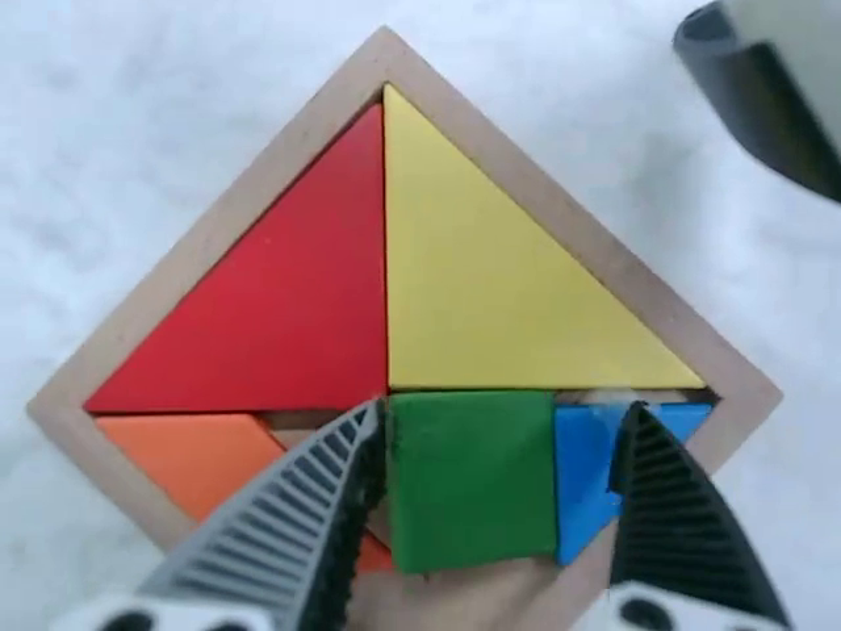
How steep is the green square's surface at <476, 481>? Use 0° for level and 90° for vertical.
5 degrees
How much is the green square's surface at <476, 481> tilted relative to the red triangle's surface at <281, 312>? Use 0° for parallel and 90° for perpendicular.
6 degrees
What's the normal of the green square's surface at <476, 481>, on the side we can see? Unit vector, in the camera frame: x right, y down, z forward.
[0.06, -0.02, -1.00]
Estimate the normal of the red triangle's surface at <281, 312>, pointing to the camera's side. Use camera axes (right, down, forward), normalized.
[-0.05, -0.04, -1.00]
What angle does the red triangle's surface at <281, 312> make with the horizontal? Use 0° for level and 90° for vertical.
1 degree
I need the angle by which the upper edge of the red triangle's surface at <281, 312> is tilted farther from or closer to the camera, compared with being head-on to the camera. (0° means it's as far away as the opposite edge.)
3 degrees farther from the camera
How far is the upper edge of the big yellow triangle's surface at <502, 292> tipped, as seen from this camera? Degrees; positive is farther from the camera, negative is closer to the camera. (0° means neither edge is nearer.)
5
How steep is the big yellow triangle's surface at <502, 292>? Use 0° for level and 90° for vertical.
1 degree
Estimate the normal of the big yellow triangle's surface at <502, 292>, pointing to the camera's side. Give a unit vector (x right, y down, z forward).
[-0.01, -0.04, -1.00]
